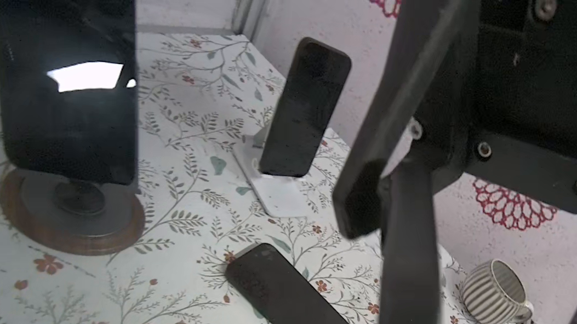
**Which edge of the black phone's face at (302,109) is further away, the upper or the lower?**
lower

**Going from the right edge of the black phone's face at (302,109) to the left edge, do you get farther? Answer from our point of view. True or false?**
false

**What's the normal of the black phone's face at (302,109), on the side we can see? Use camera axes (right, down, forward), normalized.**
(0.47, 0.57, -0.67)

